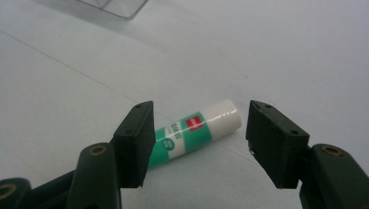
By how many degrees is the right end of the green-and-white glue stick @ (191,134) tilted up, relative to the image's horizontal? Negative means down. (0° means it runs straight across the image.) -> 26
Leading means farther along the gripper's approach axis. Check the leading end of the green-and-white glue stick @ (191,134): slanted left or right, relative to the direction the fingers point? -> right
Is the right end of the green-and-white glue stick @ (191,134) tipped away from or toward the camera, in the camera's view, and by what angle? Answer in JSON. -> {"direction": "away", "degrees": 7}
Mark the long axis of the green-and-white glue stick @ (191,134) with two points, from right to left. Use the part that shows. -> (237,111) and (144,157)
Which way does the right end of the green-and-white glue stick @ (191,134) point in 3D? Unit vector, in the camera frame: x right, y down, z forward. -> (0.90, -0.41, 0.14)
